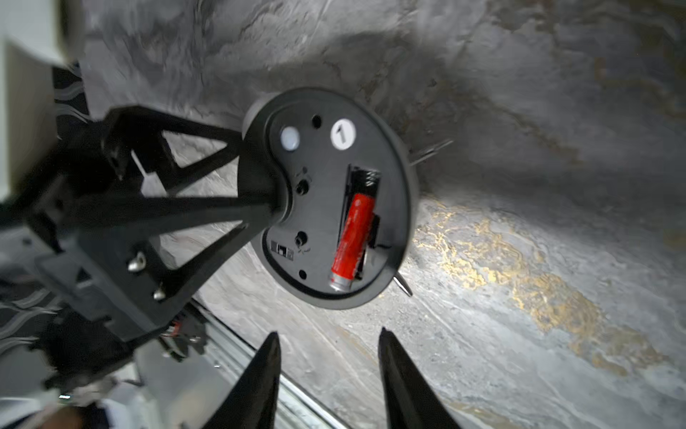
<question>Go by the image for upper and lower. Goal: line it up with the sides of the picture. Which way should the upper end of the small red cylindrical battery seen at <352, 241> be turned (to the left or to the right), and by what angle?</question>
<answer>Turn it left by 17°</answer>
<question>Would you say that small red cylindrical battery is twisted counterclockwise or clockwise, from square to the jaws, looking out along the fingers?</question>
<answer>CW</answer>
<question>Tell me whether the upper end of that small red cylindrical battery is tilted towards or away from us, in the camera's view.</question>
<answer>Towards</answer>
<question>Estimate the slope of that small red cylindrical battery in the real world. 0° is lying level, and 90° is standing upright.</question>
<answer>15°</answer>
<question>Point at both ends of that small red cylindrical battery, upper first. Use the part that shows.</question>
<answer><366, 195> and <337, 290></answer>
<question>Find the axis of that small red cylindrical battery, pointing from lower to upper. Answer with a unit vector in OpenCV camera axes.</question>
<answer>[0.29, -0.95, -0.15]</answer>
